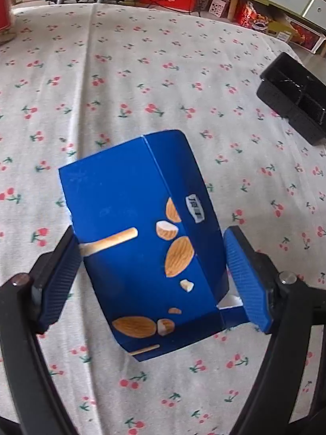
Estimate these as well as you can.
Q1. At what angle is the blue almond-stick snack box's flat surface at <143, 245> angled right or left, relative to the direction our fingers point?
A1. Left by 7°

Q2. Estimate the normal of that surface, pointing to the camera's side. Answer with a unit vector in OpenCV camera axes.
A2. [-0.05, -0.04, -1.00]

